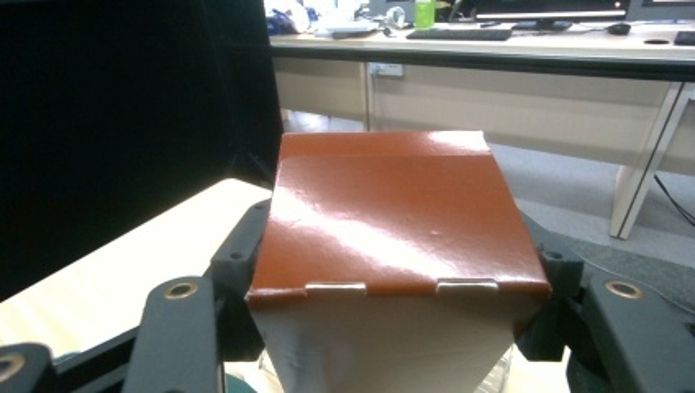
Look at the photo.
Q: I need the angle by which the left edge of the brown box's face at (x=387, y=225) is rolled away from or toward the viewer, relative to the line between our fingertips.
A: 0 degrees
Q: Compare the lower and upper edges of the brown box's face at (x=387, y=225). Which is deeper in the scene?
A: Upper
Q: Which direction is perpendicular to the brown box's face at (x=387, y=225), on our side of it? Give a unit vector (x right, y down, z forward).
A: (0.01, -0.72, -0.70)
